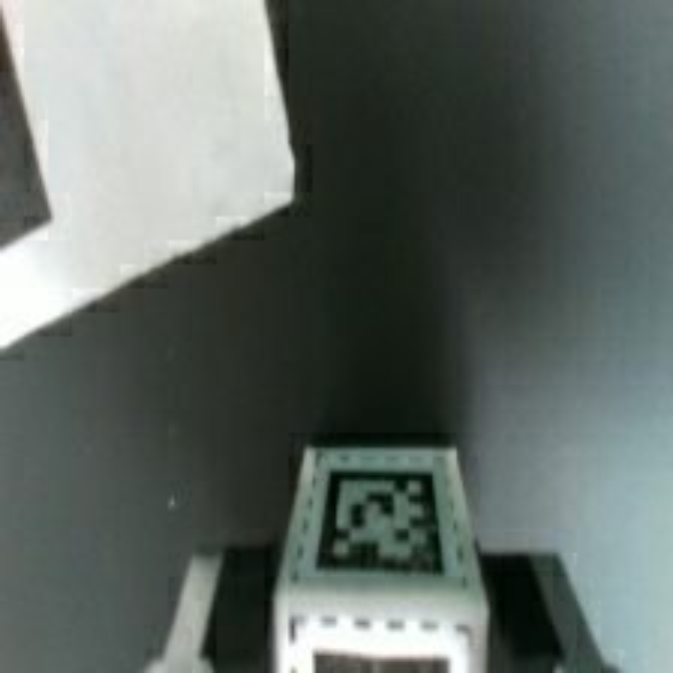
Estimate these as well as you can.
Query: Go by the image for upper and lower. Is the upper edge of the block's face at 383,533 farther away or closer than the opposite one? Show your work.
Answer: Normal (right, down, forward): [-0.04, -0.94, -0.33]
Result: farther away
